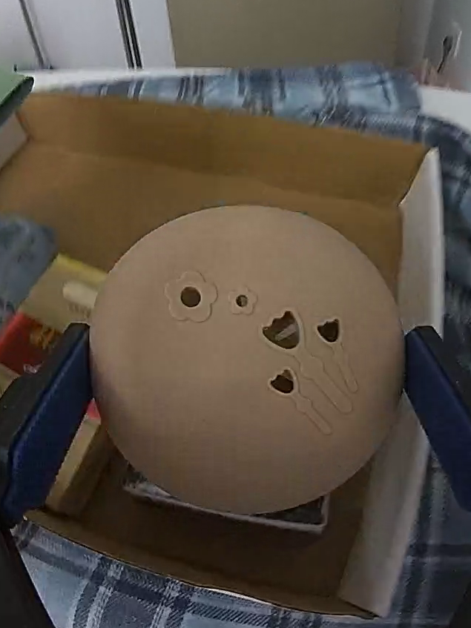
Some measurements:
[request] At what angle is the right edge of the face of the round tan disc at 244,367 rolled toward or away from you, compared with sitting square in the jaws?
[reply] 1 deg away from me
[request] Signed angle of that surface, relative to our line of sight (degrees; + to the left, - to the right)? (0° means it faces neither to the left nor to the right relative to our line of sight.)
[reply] -1
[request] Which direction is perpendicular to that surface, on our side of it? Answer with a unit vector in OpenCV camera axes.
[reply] x=-0.01, y=-0.20, z=-0.98
